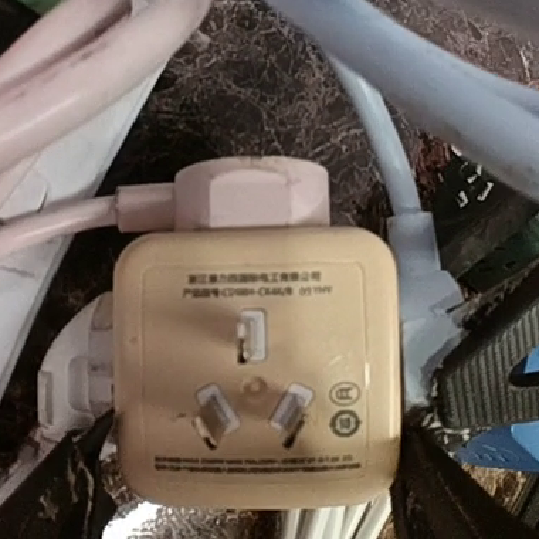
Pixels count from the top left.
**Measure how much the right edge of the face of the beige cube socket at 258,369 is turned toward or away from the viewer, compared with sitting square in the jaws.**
toward by 2°

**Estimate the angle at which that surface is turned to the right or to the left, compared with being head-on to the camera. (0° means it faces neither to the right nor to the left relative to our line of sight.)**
left by 1°

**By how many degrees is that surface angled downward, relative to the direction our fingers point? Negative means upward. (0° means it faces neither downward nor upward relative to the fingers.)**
-38

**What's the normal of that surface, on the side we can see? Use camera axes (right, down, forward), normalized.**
[0.00, -0.10, -1.00]

